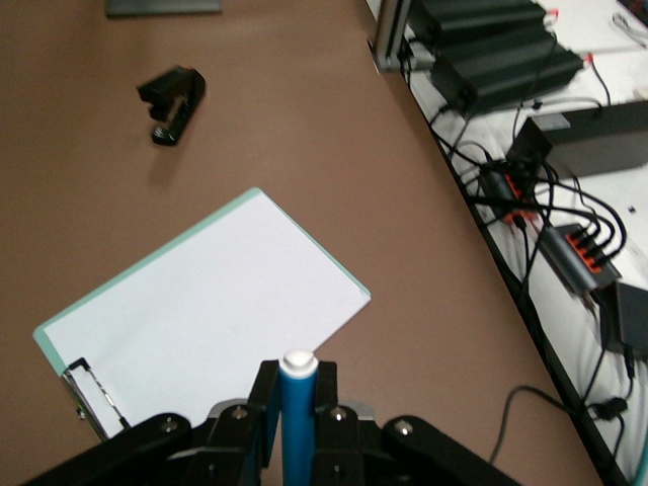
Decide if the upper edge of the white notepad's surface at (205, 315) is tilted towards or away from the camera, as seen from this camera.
away
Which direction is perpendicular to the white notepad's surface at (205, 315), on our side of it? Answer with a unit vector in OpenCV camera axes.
x=0.08, y=-0.53, z=-0.85
